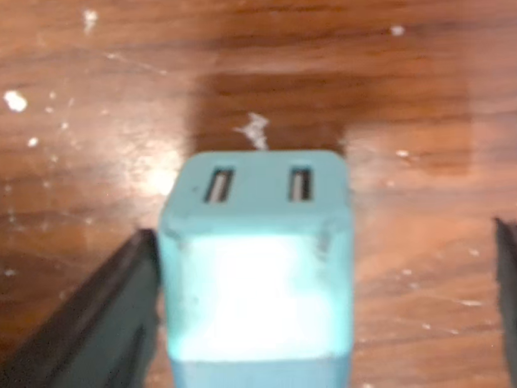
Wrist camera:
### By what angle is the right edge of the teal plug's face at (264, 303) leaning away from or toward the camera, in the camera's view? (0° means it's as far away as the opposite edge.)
2 deg toward

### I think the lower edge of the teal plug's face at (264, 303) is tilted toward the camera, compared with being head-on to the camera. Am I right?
nope

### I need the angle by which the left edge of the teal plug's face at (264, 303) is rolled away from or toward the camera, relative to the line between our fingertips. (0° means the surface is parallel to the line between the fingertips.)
3 deg toward

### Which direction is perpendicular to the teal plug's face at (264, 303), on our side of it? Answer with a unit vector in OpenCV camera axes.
x=-0.05, y=0.51, z=-0.86

